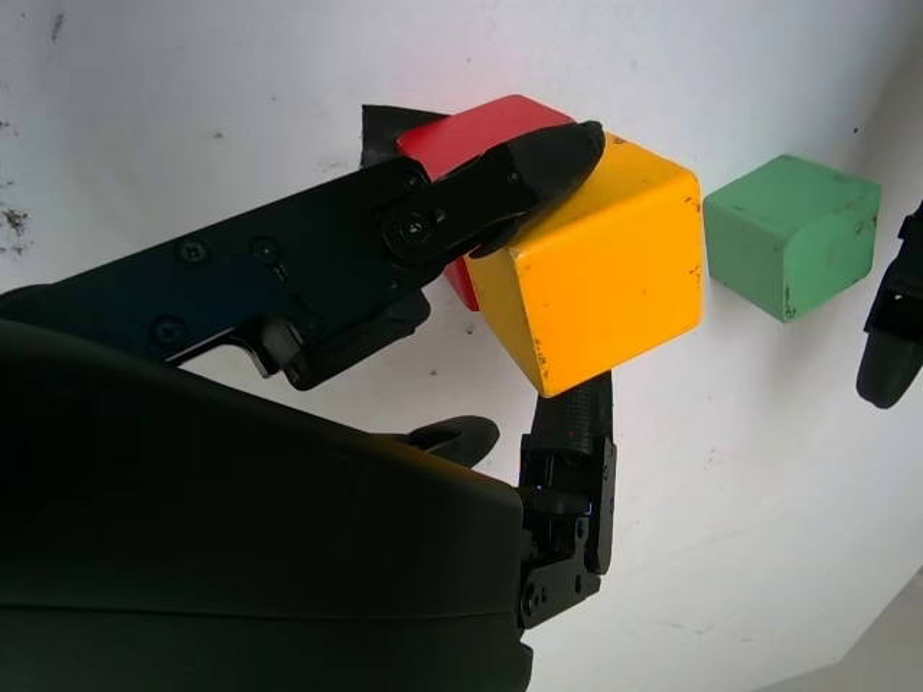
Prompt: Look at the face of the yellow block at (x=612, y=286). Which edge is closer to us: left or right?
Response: Left.

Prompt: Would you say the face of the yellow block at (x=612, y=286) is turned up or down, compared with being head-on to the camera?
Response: Down.

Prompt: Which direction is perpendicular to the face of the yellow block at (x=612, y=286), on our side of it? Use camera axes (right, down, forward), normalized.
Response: (0.35, 0.50, -0.79)

